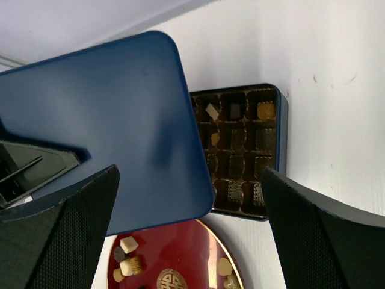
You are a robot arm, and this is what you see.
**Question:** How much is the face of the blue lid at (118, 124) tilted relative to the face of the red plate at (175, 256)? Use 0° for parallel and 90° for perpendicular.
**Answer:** 33 deg.

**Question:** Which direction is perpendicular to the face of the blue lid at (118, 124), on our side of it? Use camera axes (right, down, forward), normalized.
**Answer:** [-0.05, 0.16, -0.99]

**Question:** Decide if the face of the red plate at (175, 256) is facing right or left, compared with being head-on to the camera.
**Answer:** Left.

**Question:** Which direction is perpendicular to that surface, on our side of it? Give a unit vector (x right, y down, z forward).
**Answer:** [-0.54, -0.10, -0.84]

